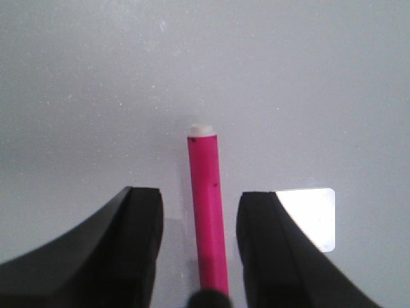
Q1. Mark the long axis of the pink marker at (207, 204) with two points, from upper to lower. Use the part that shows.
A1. (201, 124) and (214, 296)

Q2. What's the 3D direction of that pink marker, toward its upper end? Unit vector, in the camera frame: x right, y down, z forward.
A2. (-0.08, -0.99, -0.15)

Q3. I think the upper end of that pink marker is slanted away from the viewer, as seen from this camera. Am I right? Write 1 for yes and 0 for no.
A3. 0

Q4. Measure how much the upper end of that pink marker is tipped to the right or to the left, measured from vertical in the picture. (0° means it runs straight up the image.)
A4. Left by 5°

